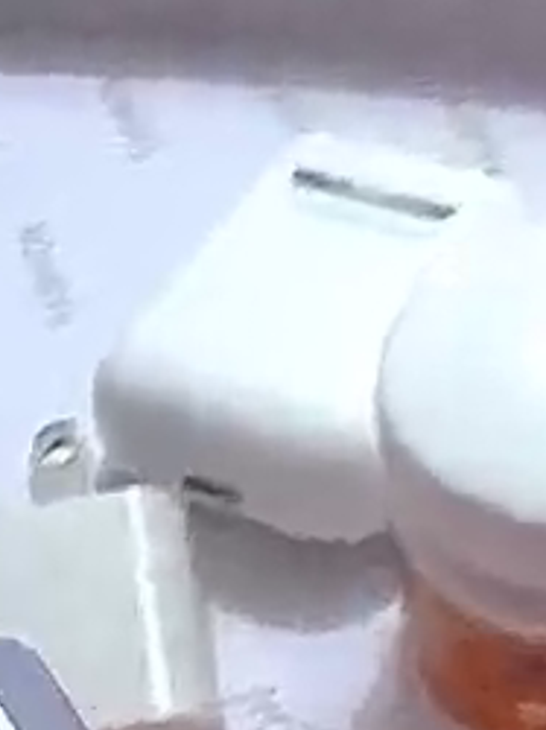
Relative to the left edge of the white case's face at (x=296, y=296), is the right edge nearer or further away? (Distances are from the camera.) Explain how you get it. Normal (right, down, forward): [-0.17, -0.68, -0.72]
Result: Nearer
